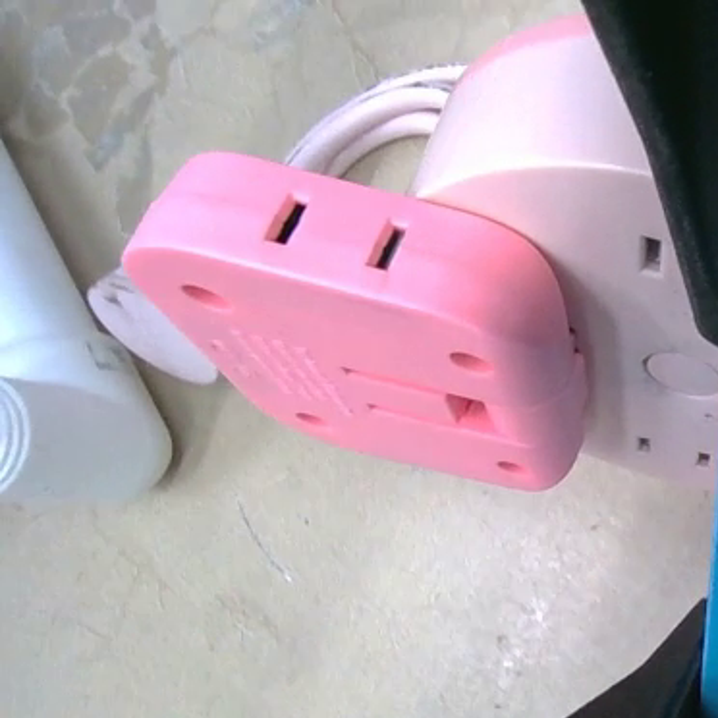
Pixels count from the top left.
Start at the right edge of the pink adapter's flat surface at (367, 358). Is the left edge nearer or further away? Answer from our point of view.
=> Further away.
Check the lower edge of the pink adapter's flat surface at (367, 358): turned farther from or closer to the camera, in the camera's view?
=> Farther.
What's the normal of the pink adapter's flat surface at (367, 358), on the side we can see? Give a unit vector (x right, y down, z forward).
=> x=-0.43, y=0.79, z=-0.44
